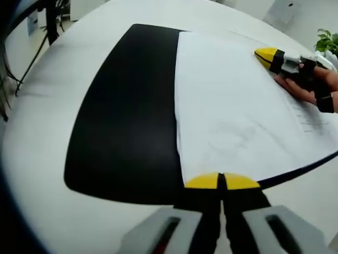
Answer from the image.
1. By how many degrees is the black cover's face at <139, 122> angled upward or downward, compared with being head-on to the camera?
32° upward.
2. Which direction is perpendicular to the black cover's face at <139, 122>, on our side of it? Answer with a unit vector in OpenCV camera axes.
[0.10, -0.50, -0.86]
